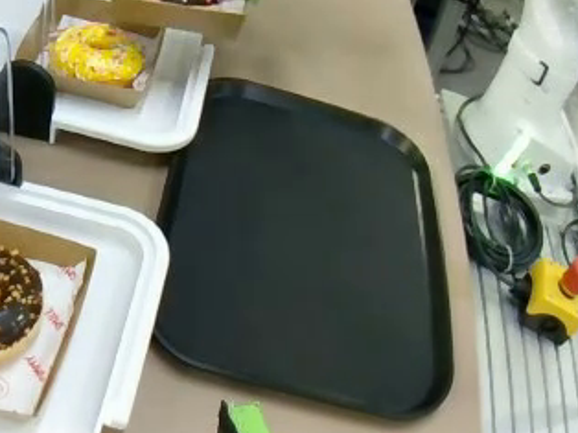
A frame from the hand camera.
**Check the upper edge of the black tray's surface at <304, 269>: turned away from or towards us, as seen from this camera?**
Away

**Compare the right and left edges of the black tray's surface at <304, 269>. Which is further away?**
Right

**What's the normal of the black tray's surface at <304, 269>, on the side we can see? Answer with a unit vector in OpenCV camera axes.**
(0.32, -0.65, -0.69)

